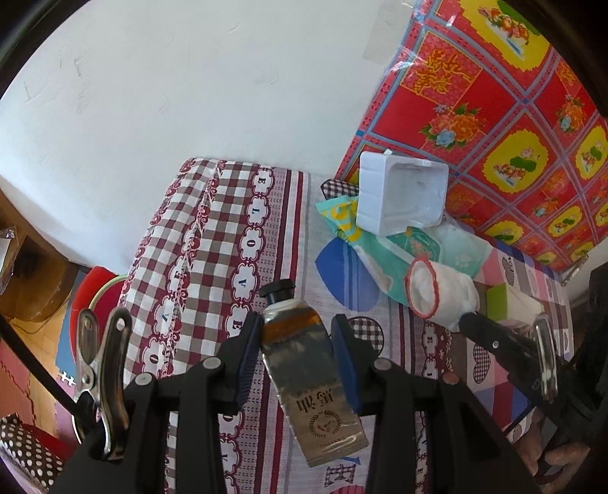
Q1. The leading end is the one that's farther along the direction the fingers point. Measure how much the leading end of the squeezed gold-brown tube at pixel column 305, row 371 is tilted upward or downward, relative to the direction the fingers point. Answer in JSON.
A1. {"direction": "up", "degrees": 46}

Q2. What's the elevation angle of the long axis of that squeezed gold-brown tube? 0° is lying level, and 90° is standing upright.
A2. 6°

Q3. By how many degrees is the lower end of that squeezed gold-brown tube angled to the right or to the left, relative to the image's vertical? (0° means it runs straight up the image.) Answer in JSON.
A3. {"direction": "right", "degrees": 19}

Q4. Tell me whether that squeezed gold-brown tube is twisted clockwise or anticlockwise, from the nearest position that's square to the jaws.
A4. anticlockwise

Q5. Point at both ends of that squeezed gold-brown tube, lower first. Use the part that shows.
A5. column 338, row 459 and column 275, row 280

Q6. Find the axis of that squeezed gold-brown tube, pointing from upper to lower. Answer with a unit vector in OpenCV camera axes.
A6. (0.33, 0.81, -0.48)

